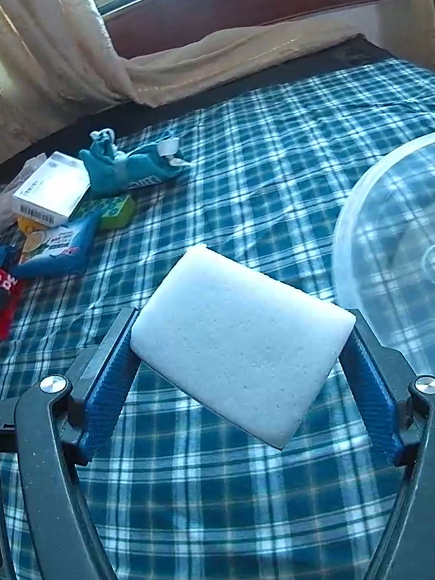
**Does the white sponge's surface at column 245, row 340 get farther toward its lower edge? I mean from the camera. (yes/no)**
No.

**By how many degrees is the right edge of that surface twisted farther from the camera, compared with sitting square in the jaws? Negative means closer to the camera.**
-7

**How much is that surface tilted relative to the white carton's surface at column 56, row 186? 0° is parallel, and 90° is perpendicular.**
40 degrees.

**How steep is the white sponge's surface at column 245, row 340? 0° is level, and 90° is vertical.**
22 degrees.

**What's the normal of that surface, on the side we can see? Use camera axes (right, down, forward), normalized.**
(-0.18, -0.30, -0.94)

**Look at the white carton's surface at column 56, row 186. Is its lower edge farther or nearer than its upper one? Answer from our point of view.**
Nearer.

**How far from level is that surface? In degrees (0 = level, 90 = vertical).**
40 degrees.

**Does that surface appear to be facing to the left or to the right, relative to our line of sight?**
To the right.

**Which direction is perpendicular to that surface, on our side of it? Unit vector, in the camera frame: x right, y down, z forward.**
(0.36, -0.65, -0.68)

